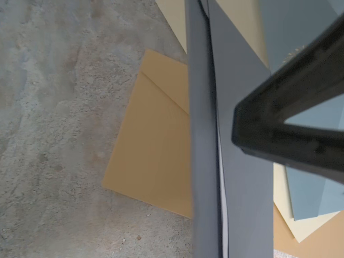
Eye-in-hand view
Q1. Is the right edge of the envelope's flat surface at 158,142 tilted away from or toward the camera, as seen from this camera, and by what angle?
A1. 5 degrees toward the camera

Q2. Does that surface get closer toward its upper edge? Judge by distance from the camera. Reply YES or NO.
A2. NO

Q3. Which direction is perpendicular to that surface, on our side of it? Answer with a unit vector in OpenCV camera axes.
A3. (-0.02, -0.21, -0.98)

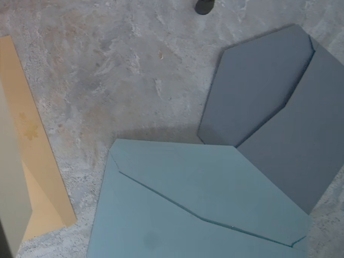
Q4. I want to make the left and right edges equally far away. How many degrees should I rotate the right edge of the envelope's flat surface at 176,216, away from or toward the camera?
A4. turn it 36 degrees toward the camera

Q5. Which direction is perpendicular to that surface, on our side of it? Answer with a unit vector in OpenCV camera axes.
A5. (0.59, 0.00, -0.81)

